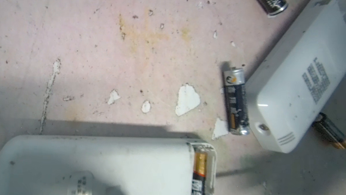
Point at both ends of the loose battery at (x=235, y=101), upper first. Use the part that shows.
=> (x=232, y=68) and (x=238, y=135)
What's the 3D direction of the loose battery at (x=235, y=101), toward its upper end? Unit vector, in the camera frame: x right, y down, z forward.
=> [-0.13, -0.98, -0.14]
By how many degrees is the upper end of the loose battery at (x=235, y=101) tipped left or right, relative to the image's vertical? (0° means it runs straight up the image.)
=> 6 degrees left
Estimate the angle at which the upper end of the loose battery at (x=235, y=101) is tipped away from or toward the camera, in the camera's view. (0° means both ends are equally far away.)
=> 10 degrees toward
